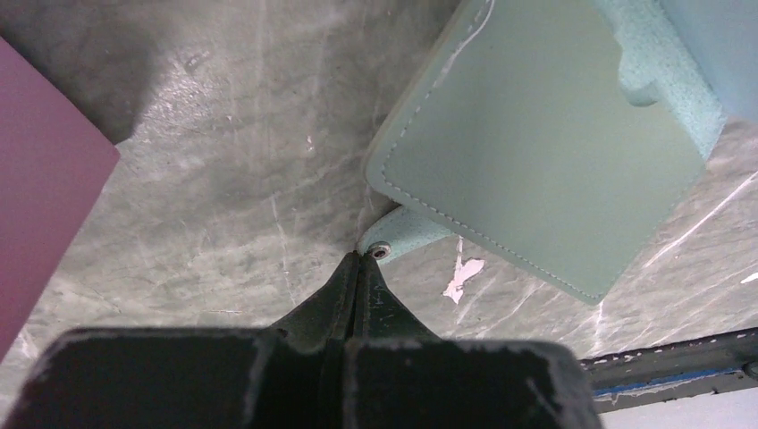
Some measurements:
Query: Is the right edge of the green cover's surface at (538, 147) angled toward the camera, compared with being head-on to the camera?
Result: No
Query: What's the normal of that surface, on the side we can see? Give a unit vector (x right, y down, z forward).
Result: x=0.33, y=0.44, z=-0.83
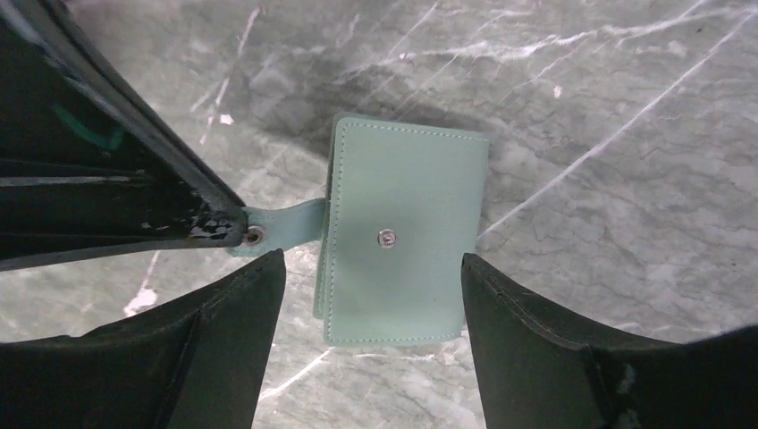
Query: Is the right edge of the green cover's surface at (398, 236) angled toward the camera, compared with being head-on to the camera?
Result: No
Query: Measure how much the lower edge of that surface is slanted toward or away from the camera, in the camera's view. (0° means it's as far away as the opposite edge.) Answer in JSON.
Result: {"direction": "away", "degrees": 12}
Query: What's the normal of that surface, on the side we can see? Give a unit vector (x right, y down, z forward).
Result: x=0.27, y=0.15, z=-0.95
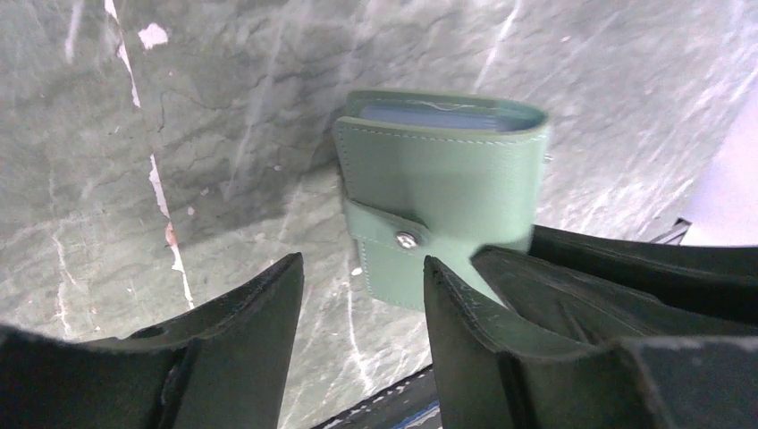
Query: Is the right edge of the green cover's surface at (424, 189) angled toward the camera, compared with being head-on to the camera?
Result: Yes
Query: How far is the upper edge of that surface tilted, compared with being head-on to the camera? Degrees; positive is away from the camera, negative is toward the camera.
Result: -38
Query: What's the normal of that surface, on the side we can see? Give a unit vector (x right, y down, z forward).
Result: x=-0.42, y=0.62, z=-0.66
